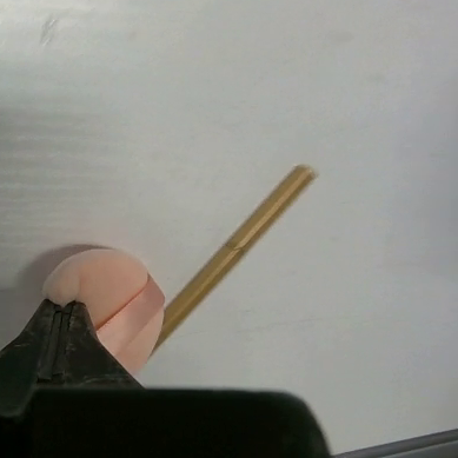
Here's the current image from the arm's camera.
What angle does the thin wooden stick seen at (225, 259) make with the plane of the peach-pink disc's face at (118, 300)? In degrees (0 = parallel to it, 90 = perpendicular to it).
23 degrees
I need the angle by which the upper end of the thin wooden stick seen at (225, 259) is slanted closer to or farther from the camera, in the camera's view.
4 degrees farther
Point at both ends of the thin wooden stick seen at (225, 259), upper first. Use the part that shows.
(310, 166) and (147, 344)
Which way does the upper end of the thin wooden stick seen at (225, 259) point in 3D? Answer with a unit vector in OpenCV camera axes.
[0.65, -0.75, 0.12]
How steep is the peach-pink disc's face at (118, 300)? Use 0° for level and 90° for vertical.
23 degrees
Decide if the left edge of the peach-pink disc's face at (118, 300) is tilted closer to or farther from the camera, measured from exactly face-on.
closer
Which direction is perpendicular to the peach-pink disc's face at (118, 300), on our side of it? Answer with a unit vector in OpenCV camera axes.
[0.74, 0.00, -0.67]
